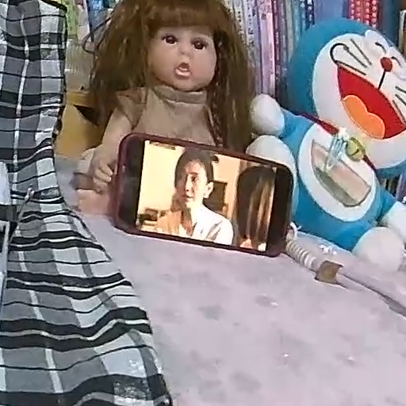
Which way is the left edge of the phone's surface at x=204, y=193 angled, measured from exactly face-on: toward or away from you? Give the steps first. Normal (right, down, forward): [0.37, 0.12, -0.92]
Result: Toward me.
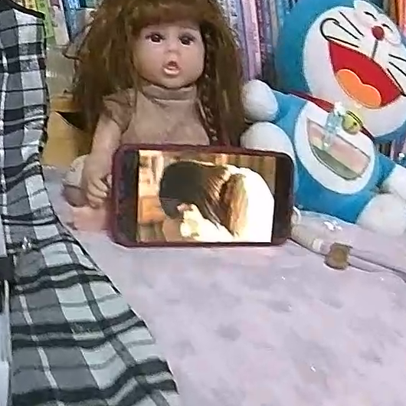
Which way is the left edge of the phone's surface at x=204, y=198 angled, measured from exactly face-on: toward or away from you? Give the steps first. Normal (right, down, forward): [0.42, 0.14, -0.89]
Result: Toward me.
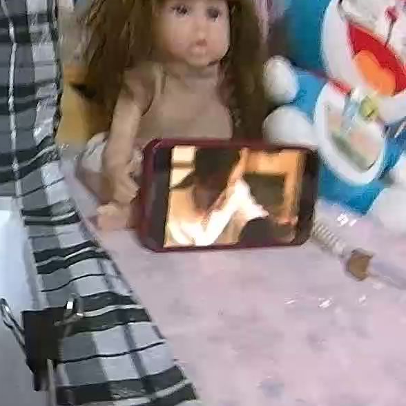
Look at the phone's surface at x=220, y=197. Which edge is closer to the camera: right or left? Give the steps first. Normal (right, down, forward): [0.47, 0.27, -0.84]
Result: The left edge.
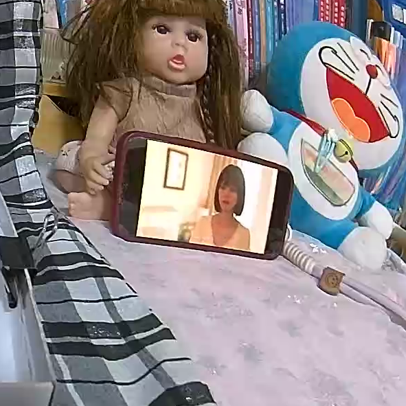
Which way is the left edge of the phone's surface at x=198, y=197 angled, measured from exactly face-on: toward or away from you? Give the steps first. Normal (right, down, forward): [0.51, 0.17, -0.84]
Result: Toward me.
